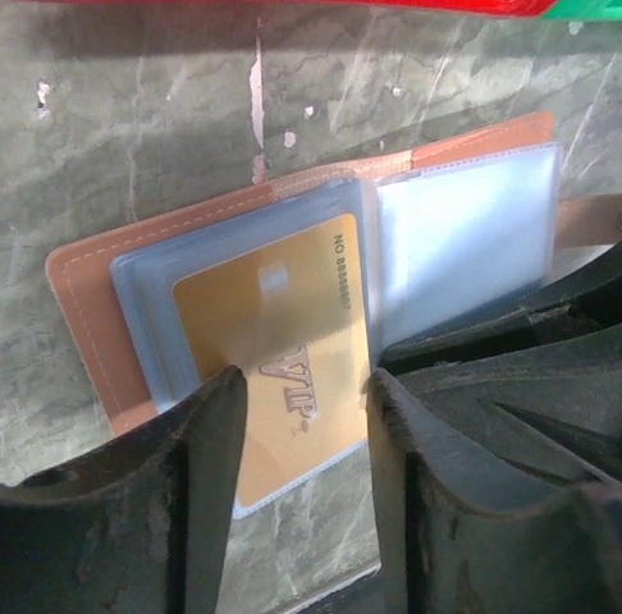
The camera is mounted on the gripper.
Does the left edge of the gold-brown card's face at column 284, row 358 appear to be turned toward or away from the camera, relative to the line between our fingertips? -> Toward the camera.
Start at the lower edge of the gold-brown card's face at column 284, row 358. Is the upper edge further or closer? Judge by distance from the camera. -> Closer.
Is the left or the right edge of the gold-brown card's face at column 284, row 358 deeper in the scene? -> The right edge.
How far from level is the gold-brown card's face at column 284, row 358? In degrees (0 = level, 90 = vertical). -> 2 deg.
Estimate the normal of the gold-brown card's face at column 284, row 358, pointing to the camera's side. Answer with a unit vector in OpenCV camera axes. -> (0.50, 0.39, -0.77)
